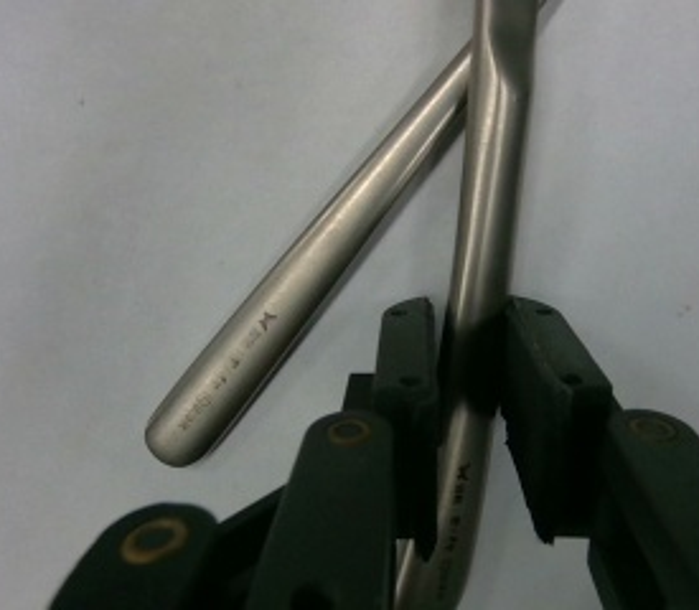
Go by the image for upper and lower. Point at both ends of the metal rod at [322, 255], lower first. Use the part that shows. [162, 461] and [478, 56]
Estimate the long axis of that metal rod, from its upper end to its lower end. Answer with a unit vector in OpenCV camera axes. x=-0.61, y=0.77, z=0.17
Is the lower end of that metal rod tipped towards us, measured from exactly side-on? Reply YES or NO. NO
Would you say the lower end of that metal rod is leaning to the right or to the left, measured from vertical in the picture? left
